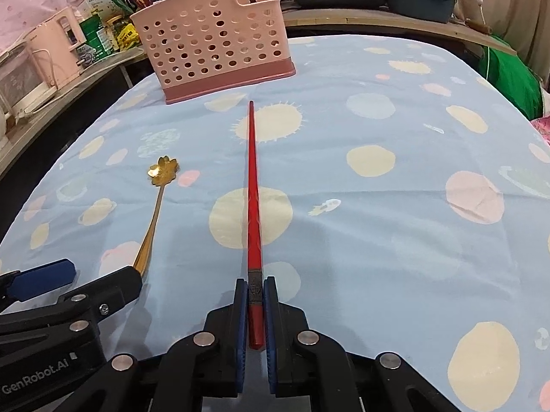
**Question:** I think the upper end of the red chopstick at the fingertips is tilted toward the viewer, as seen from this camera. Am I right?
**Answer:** no

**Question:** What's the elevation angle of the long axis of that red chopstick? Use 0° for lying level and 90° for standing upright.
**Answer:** 2°

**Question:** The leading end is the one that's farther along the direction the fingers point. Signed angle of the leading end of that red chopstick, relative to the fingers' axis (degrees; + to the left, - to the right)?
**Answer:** 2

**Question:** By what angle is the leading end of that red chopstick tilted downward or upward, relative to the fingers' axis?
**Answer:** up by 34°

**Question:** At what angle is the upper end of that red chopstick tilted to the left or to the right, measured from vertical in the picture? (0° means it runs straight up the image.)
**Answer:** left by 1°

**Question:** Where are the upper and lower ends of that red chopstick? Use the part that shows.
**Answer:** <251, 101> and <257, 350>

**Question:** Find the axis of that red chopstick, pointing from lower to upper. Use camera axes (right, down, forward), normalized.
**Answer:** [-0.07, -0.71, 0.70]

